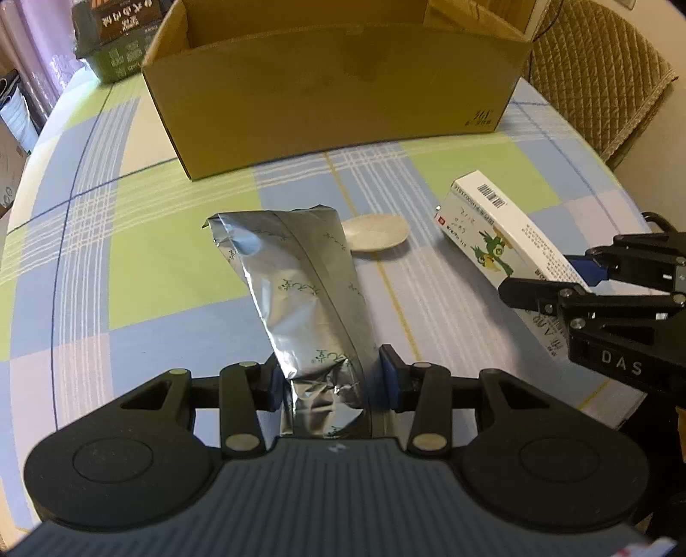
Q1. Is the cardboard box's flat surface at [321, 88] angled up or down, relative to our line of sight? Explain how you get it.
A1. Normal (right, down, forward): x=0.28, y=0.89, z=-0.36
Result: down

